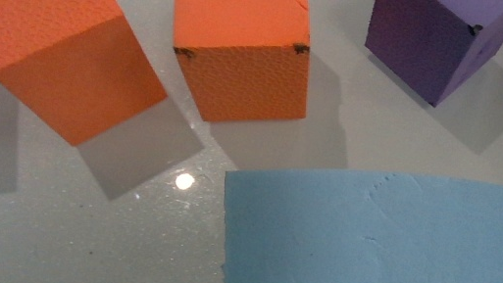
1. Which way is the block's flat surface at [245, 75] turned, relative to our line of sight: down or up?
Down
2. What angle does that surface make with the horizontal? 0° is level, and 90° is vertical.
88 degrees
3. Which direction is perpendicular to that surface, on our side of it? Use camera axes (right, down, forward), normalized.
x=0.02, y=0.89, z=-0.46
